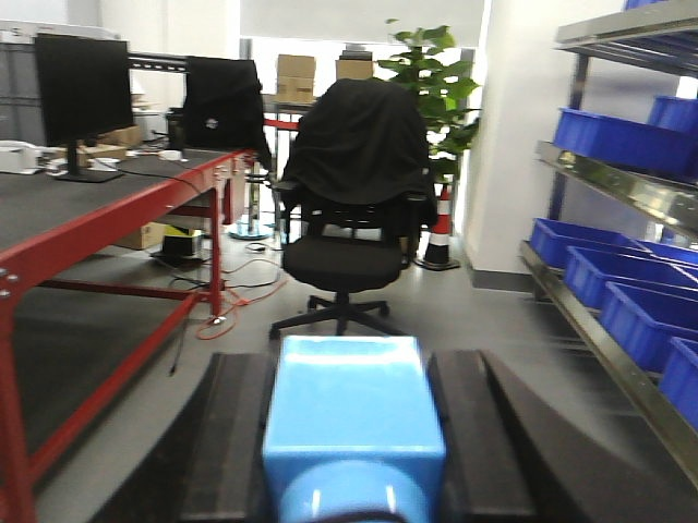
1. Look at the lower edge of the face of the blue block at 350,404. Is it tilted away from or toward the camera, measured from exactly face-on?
toward
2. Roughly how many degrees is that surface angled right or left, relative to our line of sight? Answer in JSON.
{"direction": "right", "degrees": 2}
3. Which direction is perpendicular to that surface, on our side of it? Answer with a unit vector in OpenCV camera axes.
(0.02, -0.91, -0.41)
